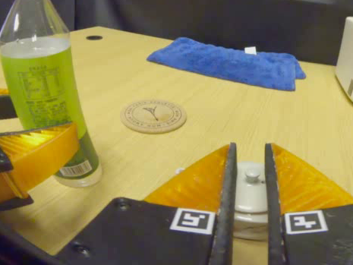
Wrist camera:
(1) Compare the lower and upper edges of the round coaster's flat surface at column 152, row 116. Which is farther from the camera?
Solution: The upper edge.
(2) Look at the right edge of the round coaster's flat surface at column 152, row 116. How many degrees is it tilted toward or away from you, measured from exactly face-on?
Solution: 5 degrees toward me.
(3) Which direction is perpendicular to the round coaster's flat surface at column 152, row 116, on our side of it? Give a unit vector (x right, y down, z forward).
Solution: x=-0.01, y=-0.81, z=-0.59
